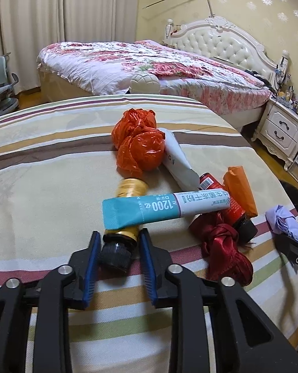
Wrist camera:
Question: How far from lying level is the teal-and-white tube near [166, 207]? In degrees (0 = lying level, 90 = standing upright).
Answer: 3 degrees

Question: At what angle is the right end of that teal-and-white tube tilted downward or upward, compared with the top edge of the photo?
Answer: upward by 8 degrees

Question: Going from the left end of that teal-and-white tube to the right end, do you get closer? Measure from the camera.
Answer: no

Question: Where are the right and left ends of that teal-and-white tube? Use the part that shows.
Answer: [229, 197] and [103, 215]

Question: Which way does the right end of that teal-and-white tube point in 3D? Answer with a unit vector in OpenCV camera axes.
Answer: x=0.97, y=-0.10, z=0.22

